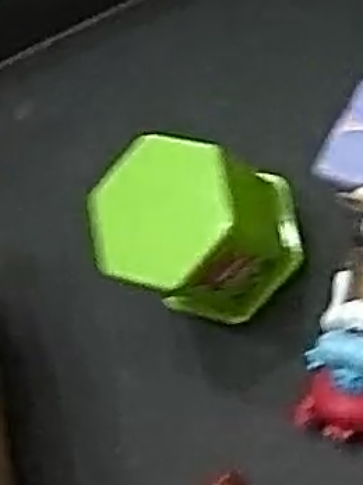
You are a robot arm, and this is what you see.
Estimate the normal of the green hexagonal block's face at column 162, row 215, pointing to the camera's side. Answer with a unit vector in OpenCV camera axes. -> [-0.47, -0.26, -0.85]
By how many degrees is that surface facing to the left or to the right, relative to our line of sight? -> to the left by 30 degrees
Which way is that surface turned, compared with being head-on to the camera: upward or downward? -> upward
